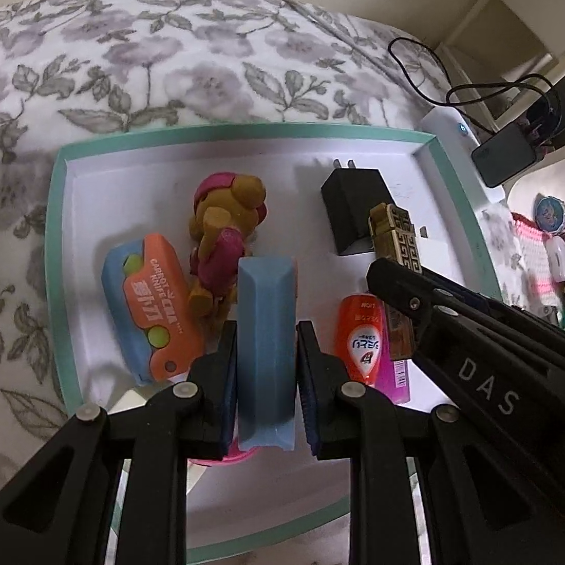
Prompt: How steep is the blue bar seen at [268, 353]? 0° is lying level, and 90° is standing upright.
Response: 13 deg

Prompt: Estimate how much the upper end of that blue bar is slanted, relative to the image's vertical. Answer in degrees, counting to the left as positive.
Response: -1

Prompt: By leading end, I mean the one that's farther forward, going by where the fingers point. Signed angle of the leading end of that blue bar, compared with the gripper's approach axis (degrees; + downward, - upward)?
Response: -69

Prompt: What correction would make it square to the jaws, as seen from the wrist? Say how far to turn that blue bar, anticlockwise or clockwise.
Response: 0 deg

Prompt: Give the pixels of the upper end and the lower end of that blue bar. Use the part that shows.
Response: [269, 256] and [267, 450]

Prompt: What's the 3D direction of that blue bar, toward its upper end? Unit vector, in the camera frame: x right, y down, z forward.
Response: (0.01, -1.00, 0.01)

